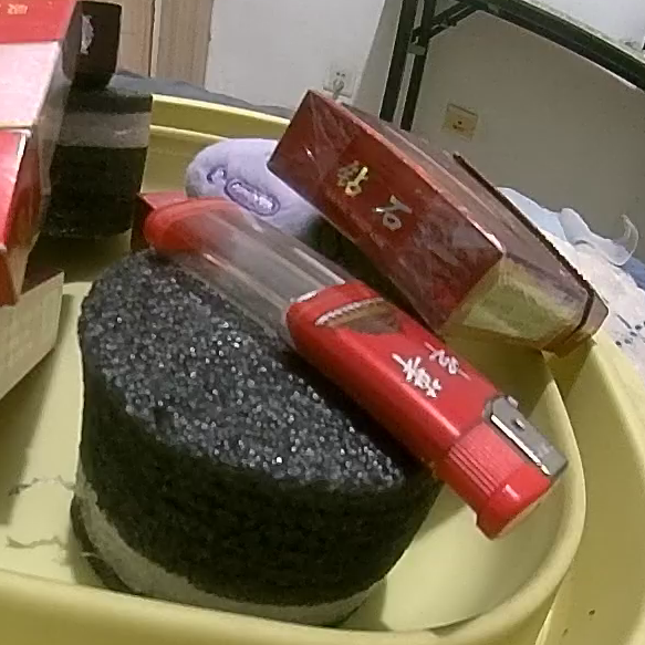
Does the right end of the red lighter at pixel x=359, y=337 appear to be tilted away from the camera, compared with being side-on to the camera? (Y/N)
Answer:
N
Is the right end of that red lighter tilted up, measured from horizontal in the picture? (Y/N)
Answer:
N
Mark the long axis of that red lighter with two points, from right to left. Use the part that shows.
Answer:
x=538, y=502 and x=157, y=200
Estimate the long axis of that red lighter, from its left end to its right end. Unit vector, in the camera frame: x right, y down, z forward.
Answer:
x=0.75, y=0.56, z=-0.33
